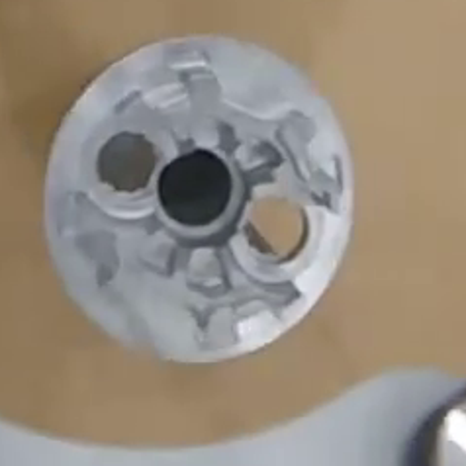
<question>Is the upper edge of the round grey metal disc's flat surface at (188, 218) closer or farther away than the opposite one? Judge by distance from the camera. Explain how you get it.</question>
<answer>Normal (right, down, forward): x=0.11, y=0.30, z=-0.95
Result: closer</answer>
